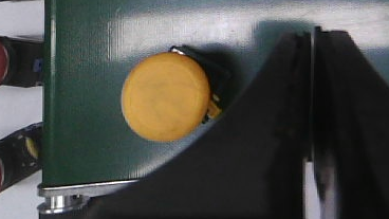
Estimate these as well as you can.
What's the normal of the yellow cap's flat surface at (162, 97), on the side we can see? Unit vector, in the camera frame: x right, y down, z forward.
(-0.16, 0.11, -0.98)
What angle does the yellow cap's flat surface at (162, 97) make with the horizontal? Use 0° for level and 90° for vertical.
2°
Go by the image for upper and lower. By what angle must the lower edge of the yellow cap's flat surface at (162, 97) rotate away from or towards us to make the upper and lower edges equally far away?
turn it towards us by 5°
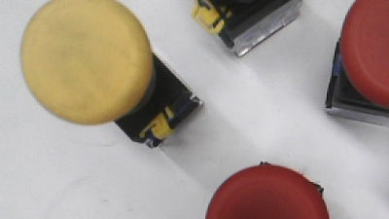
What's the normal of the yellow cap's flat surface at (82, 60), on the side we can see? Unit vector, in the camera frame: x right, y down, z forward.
(-0.19, -0.15, -0.97)
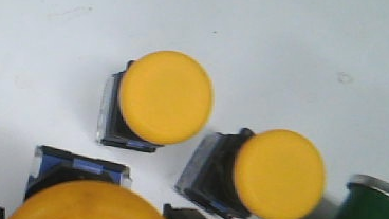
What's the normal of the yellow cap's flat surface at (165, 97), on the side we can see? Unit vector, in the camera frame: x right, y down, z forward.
(0.33, -0.07, -0.94)
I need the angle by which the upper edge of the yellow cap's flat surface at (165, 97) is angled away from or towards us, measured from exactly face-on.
away from us by 6°
